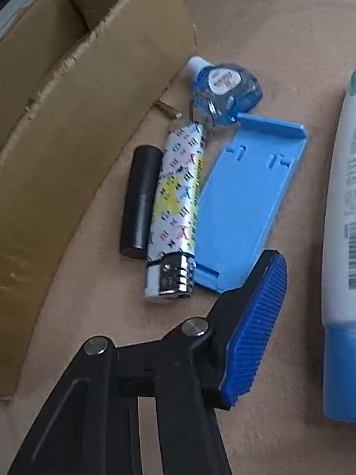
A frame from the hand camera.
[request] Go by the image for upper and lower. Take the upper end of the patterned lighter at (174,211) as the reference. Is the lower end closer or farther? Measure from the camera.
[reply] closer
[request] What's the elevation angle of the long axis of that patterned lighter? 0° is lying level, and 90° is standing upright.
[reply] 4°
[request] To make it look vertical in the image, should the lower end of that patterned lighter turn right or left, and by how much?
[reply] turn it 6° right
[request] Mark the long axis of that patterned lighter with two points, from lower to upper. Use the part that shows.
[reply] (169,302) and (188,121)
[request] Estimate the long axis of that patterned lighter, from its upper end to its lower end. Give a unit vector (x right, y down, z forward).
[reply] x=-0.09, y=0.91, z=-0.40
